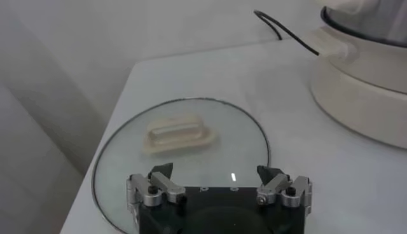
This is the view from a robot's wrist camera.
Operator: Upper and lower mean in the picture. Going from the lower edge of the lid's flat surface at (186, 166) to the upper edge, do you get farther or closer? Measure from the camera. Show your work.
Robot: Normal (right, down, forward): [-0.13, -0.75, -0.65]
Result: Farther
